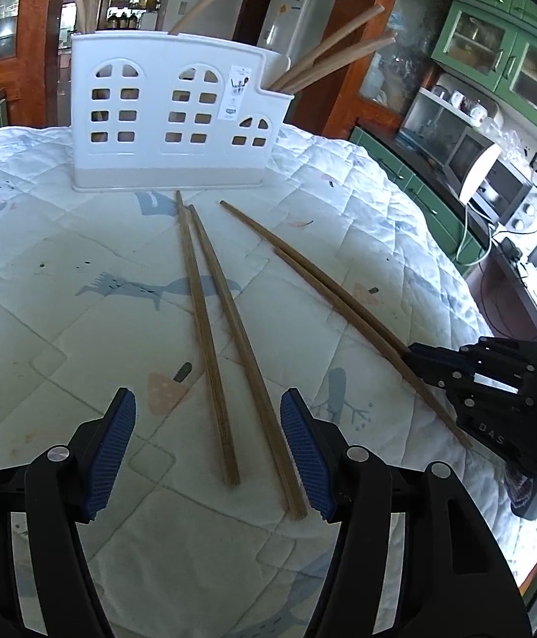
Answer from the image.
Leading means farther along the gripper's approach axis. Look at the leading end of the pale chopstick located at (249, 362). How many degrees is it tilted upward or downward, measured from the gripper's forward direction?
up by 42 degrees

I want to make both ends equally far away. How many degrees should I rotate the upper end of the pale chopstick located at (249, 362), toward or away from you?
turn it toward me by 29 degrees

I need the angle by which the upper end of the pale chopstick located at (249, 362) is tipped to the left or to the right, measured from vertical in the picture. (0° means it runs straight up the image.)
left by 19 degrees

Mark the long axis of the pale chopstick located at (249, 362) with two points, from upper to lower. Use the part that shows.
(191, 205) and (301, 518)

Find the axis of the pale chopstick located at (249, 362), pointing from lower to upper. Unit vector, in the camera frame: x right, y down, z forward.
x=-0.35, y=-0.82, z=0.46

